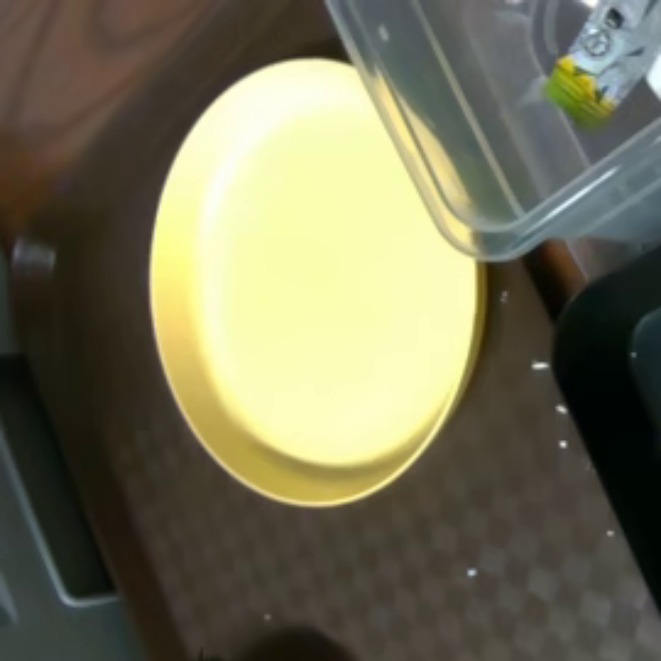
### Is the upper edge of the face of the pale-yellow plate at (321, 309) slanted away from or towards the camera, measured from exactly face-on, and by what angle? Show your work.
Normal (right, down, forward): x=-0.69, y=0.00, z=-0.73
Result: 1° away

